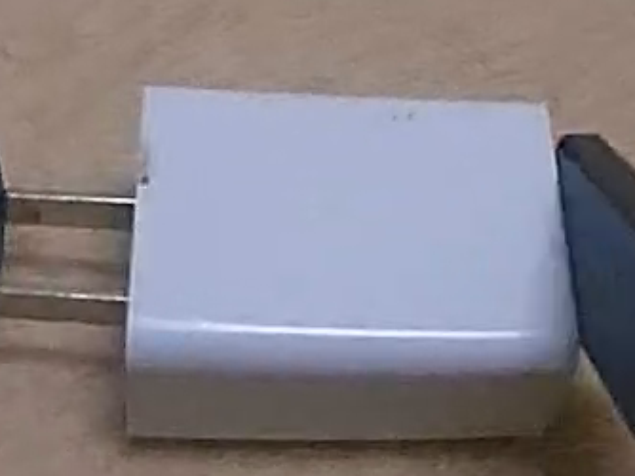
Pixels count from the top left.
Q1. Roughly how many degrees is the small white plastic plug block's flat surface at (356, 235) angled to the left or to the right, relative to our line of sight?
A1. To the right by 5 degrees

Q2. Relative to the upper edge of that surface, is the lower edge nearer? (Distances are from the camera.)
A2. Yes

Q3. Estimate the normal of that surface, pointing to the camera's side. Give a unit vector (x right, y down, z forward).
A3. (0.06, -0.50, -0.87)

